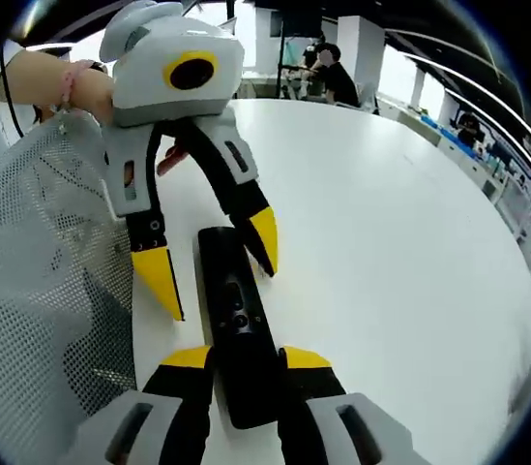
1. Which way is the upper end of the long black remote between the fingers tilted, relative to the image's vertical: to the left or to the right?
left
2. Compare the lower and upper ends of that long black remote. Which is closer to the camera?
lower
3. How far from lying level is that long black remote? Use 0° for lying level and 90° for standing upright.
4°
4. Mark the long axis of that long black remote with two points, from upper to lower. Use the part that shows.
x=219, y=226 and x=261, y=425
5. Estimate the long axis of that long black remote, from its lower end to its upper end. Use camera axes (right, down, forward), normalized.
[-0.27, -0.68, 0.68]
